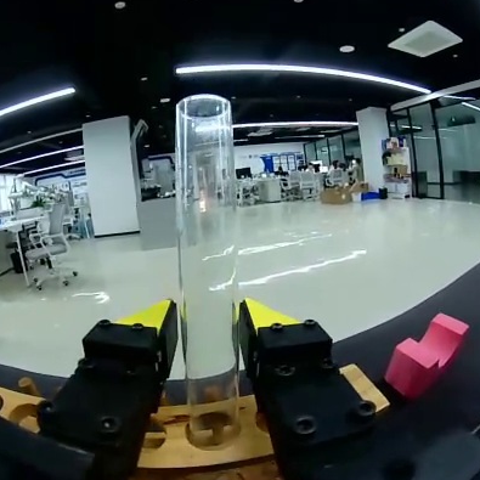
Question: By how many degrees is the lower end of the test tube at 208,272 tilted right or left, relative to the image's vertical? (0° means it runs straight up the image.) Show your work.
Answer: Ends: lower 210,446; upper 208,95
Result: 0 deg.

